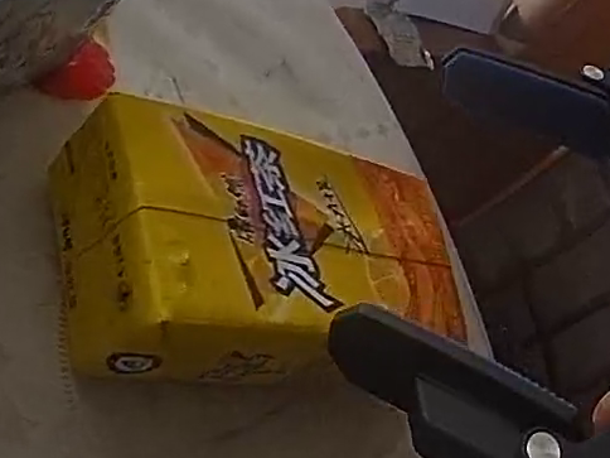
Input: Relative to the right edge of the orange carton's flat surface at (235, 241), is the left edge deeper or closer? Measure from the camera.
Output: Closer
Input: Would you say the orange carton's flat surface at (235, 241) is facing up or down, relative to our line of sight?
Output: Up
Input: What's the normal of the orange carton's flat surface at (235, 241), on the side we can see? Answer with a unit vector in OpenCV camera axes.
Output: x=0.71, y=-0.43, z=-0.56
